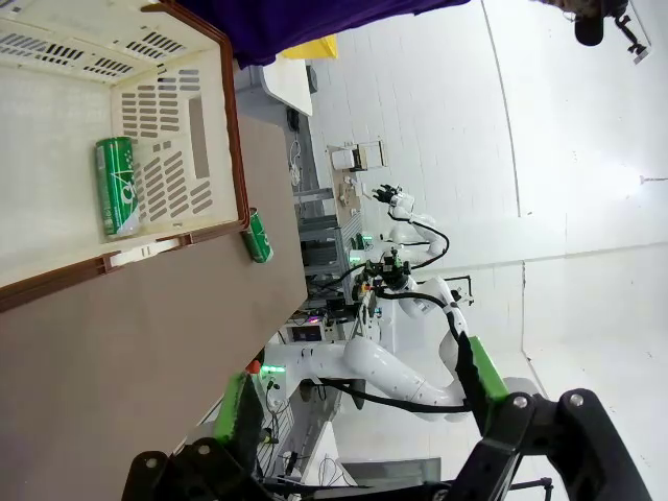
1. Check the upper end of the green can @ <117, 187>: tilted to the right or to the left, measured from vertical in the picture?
left
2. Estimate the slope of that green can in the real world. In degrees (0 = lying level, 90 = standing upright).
0 degrees
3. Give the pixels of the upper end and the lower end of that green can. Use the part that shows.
<111, 138> and <125, 236>
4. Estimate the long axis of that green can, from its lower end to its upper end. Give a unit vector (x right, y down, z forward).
x=-0.14, y=-0.97, z=-0.18
